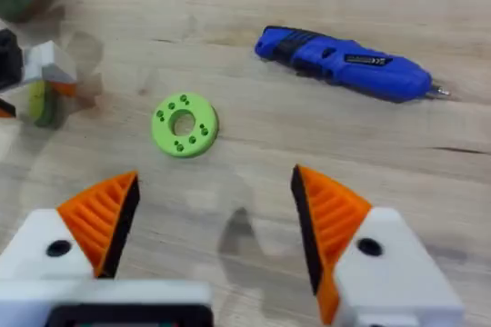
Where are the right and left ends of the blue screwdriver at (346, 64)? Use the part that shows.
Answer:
(449, 94) and (257, 38)
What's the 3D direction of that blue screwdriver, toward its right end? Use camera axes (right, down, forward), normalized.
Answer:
[0.89, 0.39, -0.22]
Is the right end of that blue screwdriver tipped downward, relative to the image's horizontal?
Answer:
Yes
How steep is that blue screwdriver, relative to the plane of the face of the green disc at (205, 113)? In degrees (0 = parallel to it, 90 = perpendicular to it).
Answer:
2 deg
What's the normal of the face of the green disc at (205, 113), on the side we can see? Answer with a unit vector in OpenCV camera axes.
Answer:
[-0.11, -0.19, -0.98]
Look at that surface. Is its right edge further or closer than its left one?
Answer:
Closer
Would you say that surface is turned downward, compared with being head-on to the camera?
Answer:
No
